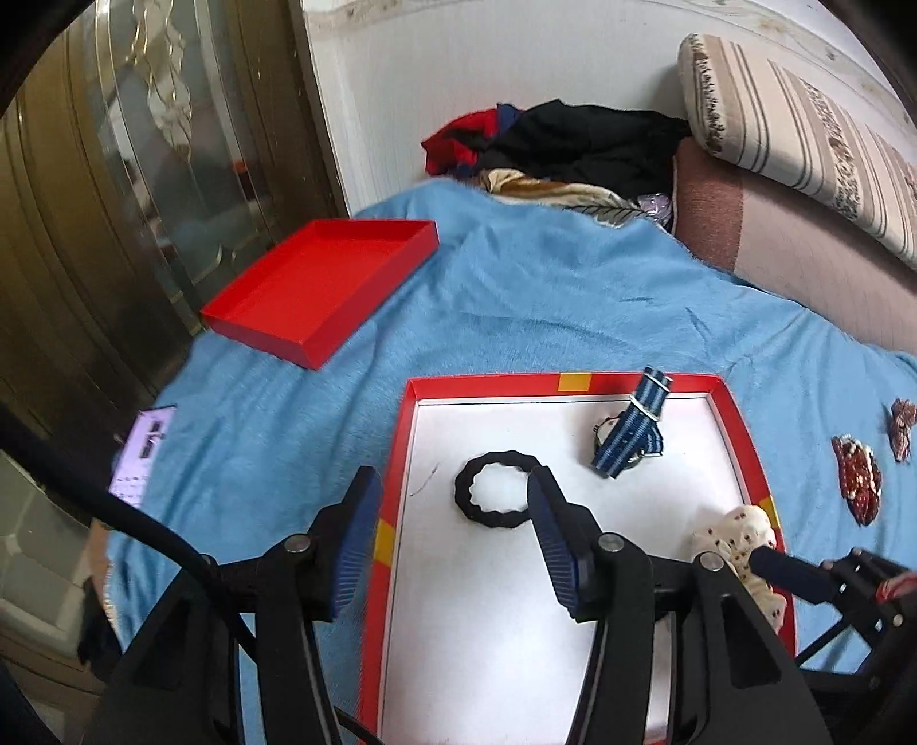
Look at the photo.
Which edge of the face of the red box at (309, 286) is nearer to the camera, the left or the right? The right edge.
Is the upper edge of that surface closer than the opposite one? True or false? False.
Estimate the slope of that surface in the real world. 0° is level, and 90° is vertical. 4°.
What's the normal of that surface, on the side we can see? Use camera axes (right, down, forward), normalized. x=-0.12, y=-0.65, z=-0.75
